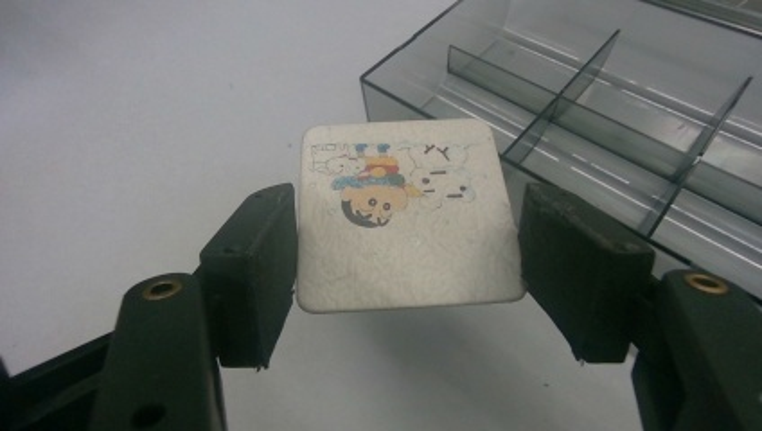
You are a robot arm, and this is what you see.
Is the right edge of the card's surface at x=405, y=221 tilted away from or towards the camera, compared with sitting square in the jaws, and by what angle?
towards the camera by 1°
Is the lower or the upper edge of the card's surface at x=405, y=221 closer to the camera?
the lower edge
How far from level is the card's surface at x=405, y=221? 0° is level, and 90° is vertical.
10°
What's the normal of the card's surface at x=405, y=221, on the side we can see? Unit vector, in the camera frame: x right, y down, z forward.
(-0.01, -0.38, -0.93)
